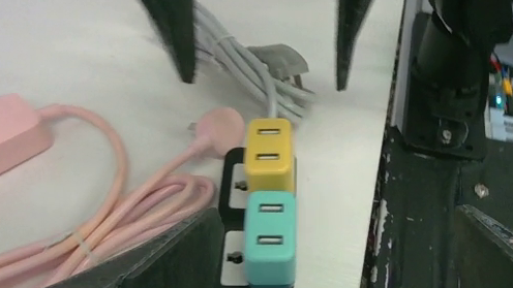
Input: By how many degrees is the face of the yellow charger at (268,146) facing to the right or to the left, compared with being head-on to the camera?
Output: 5 deg left.
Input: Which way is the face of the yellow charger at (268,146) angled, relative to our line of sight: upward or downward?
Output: Up.
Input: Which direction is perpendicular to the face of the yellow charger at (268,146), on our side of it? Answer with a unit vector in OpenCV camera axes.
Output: (-0.09, -0.62, -0.78)
